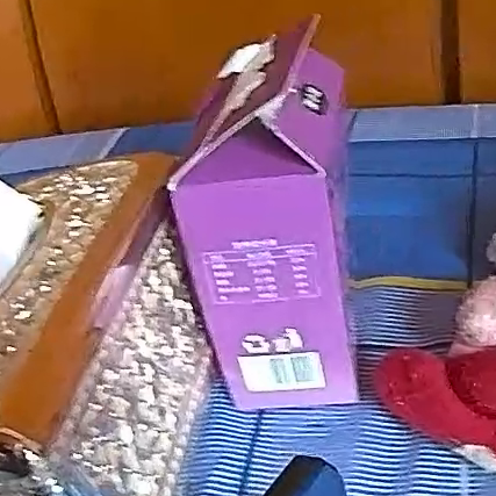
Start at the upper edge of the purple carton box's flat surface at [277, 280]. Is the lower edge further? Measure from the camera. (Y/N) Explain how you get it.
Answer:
Normal (right, down, forward): (-0.13, 0.57, -0.81)
Result: Y
